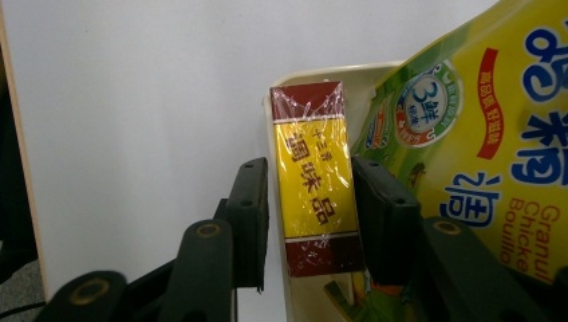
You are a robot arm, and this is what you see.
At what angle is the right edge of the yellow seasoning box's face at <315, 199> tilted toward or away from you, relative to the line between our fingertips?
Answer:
Toward by 1°.
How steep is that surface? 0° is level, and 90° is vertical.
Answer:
12°.
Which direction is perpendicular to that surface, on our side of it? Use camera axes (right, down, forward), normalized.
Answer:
[-0.02, -0.11, -0.99]
